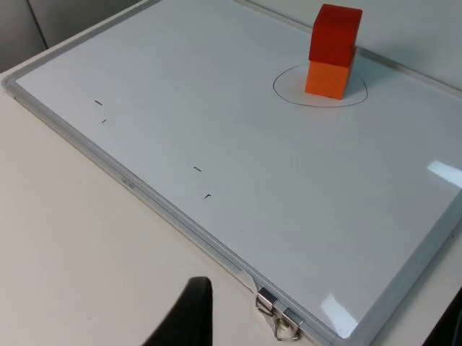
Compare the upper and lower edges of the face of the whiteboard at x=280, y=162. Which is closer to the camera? The lower edge
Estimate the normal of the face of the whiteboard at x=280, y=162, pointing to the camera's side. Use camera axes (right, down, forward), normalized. [-0.04, -0.65, -0.76]
